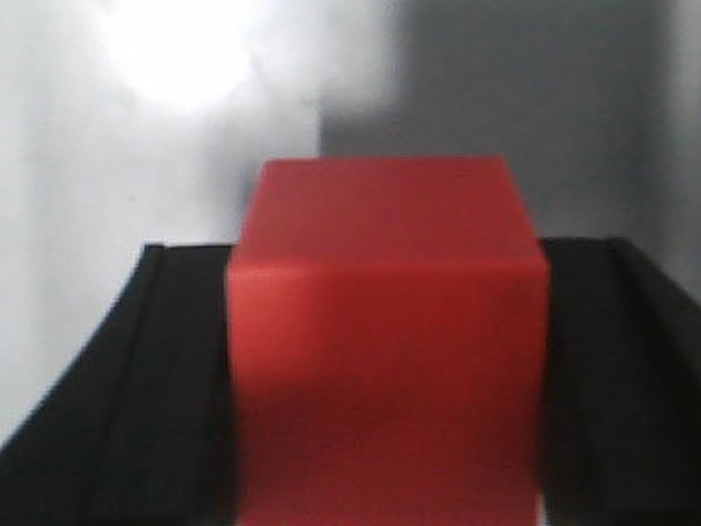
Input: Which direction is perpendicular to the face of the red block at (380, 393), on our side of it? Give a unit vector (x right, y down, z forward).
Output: [0.03, 0.42, -0.91]
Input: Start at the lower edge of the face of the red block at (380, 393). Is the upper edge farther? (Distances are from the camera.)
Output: no
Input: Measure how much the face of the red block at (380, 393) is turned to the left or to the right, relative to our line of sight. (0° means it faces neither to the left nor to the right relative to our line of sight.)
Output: 4° to the right
